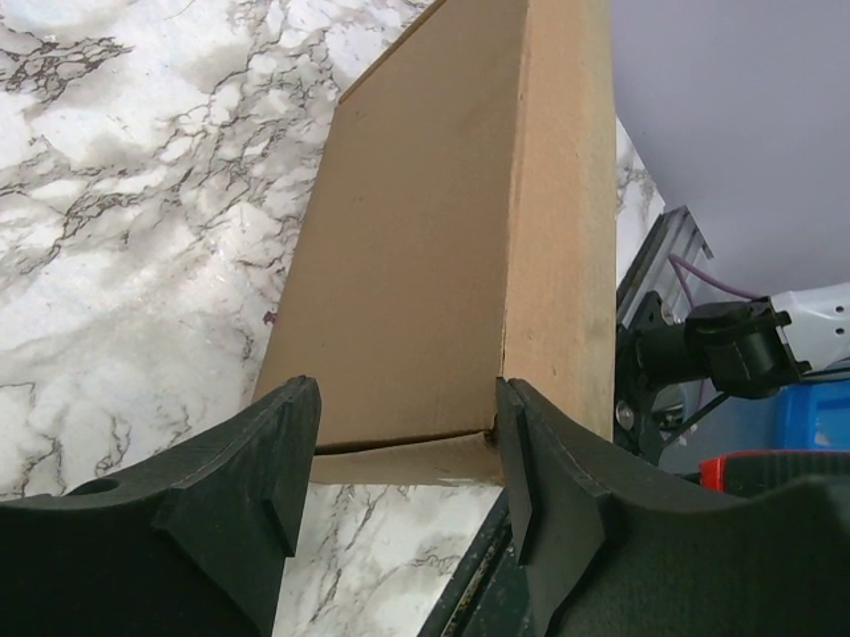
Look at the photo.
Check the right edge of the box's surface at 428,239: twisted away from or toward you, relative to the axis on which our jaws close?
toward

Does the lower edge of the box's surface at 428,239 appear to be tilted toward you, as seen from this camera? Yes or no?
yes

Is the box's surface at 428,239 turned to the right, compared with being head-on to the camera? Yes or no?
no

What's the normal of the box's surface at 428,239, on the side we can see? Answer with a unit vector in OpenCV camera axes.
(-0.75, -0.37, -0.56)

